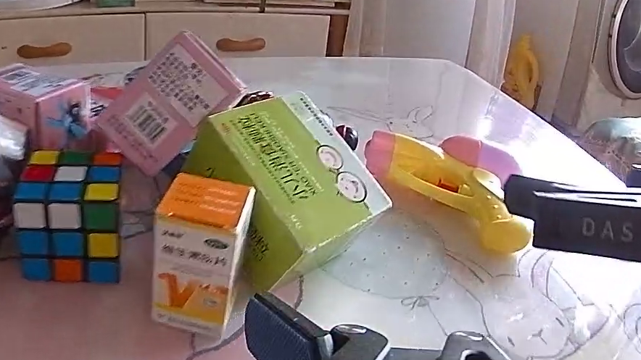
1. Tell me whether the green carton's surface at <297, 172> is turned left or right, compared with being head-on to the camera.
right
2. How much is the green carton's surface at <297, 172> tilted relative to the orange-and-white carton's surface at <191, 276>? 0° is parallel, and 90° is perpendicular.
67 deg
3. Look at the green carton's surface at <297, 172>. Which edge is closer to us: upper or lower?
the lower edge
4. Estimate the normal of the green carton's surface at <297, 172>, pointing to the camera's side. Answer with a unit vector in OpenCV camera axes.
x=0.42, y=-0.52, z=-0.74
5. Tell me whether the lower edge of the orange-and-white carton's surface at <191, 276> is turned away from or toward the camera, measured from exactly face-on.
away from the camera
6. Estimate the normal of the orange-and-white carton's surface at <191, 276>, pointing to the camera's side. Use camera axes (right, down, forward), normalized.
x=-0.04, y=0.47, z=-0.88
